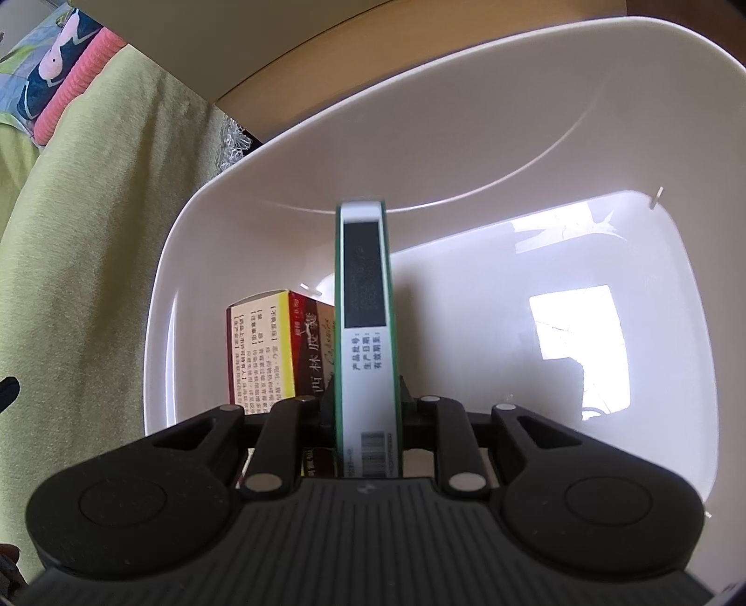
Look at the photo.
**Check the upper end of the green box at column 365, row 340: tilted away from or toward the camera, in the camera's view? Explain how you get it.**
Ends: upper column 358, row 202; lower column 373, row 478
Axis, lower to upper (right, down, forward): [-0.06, -0.93, 0.37]
Result: Away.

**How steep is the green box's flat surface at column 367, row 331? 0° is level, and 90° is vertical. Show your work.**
Normal (right, down, forward): [0.04, -0.37, -0.93]
Up: [-0.44, -0.20, -0.88]
Result: 30 degrees.

